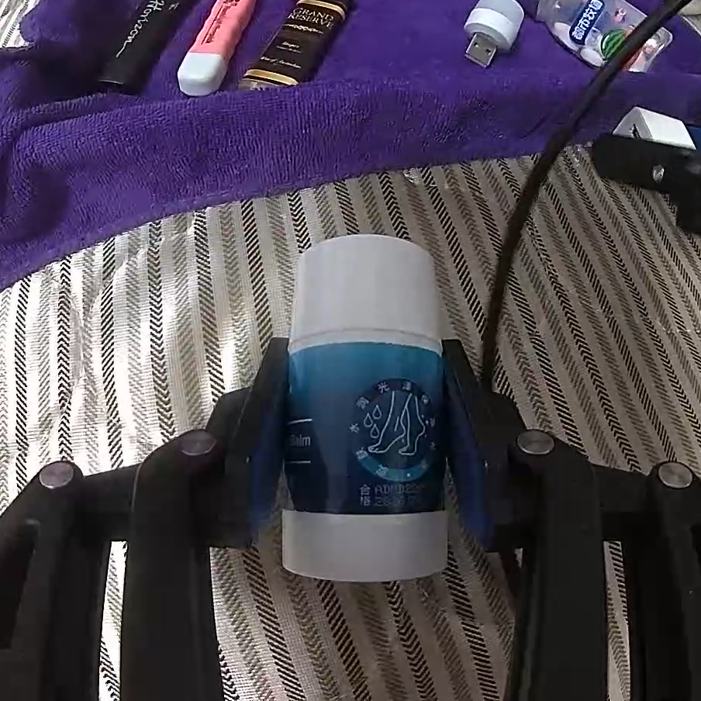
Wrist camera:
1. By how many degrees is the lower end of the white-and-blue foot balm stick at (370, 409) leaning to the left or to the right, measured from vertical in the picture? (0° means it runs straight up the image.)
1° to the right.
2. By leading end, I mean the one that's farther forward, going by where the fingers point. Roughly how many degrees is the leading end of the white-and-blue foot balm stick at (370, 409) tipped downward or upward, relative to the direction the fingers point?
49° upward.
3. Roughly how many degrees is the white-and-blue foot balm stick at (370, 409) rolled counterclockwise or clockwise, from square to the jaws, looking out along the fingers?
2° counterclockwise.
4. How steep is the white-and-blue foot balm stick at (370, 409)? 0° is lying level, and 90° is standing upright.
7°.
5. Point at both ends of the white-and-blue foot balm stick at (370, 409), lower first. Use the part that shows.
(374, 581) and (365, 235)
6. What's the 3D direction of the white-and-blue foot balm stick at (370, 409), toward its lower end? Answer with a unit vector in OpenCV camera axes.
x=0.01, y=0.98, z=-0.20
